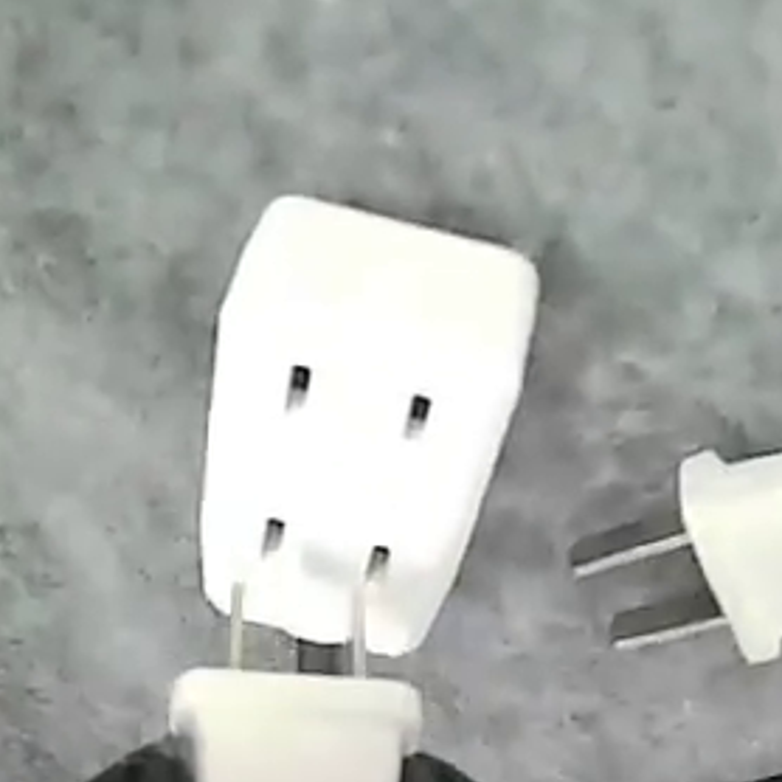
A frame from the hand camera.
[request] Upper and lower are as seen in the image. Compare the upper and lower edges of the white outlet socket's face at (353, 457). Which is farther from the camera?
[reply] the lower edge
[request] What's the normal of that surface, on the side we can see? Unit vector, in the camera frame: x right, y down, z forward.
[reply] x=-0.16, y=0.45, z=-0.88
